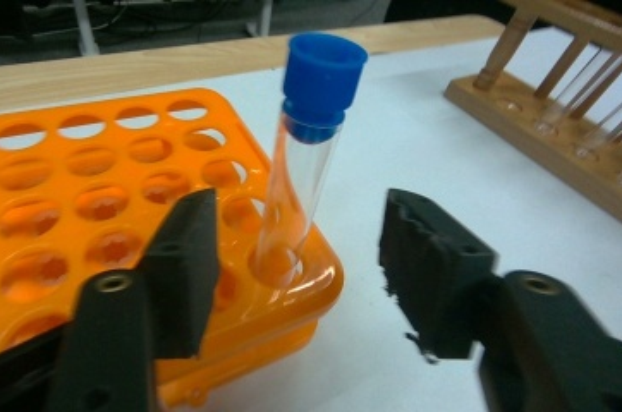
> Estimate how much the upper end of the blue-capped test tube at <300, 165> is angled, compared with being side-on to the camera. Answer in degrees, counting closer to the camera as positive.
44
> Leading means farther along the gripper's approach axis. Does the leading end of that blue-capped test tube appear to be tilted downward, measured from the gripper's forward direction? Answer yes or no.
Yes
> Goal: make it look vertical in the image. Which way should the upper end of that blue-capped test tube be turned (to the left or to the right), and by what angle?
Turn it 13° to the left
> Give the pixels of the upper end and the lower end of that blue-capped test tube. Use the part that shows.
<331, 35> and <271, 286>
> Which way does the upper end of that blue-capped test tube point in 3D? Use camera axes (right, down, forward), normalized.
x=0.20, y=-0.69, z=-0.70
